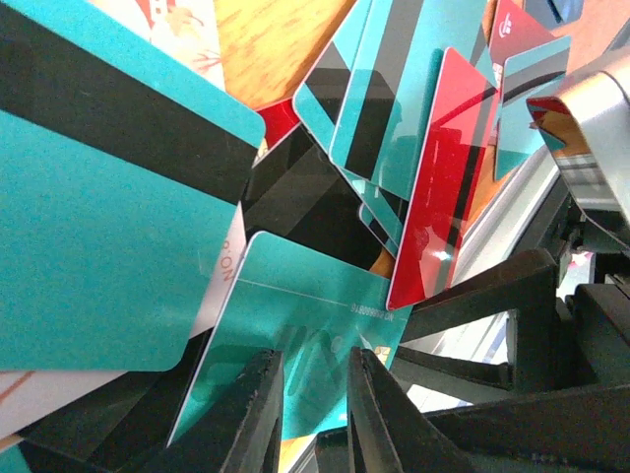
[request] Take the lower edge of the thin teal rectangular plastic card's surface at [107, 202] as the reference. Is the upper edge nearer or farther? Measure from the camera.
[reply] nearer
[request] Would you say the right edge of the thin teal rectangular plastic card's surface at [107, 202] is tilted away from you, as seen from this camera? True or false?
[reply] true
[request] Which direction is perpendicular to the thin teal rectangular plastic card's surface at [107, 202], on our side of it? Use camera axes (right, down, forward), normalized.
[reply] x=0.70, y=0.23, z=-0.67
